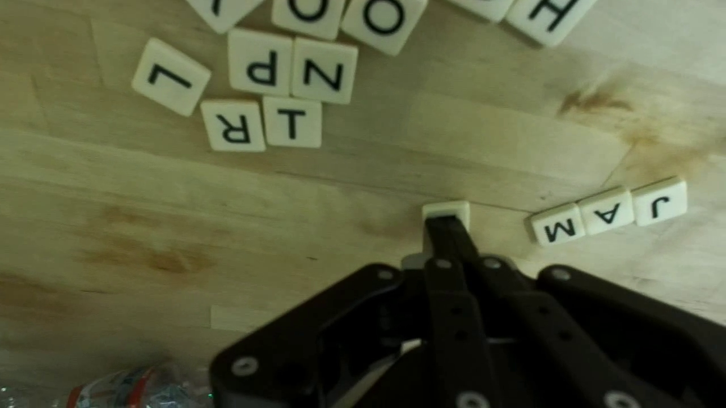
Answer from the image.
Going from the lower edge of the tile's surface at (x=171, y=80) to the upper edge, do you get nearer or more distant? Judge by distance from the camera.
nearer
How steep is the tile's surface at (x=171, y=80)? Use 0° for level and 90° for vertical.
1°
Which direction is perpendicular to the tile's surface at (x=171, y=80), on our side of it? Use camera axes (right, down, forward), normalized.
x=0.00, y=0.66, z=-0.75
